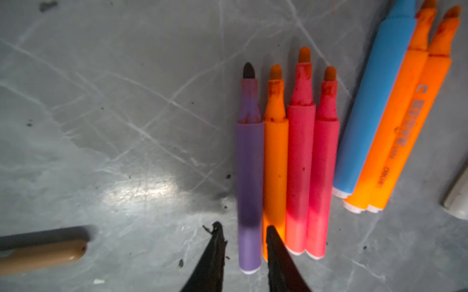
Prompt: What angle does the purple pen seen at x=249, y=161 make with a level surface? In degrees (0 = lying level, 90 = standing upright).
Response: 4 degrees

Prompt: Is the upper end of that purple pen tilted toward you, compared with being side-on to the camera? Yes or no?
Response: yes

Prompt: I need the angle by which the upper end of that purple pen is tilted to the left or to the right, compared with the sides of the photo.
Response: 0 degrees

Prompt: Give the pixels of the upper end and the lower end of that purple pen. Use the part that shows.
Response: x=249, y=62 and x=250, y=274

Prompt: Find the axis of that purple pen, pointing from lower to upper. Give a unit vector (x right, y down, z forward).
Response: x=-0.03, y=-0.96, z=-0.27

